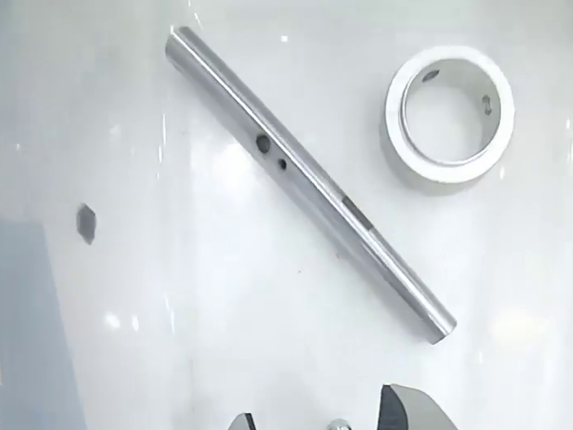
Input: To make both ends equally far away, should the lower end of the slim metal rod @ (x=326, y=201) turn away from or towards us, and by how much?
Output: Turn it 10 degrees away from us
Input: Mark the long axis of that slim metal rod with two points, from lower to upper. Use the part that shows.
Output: (x=448, y=334) and (x=166, y=35)
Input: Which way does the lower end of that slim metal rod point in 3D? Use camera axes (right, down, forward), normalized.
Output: [0.70, 0.69, -0.18]
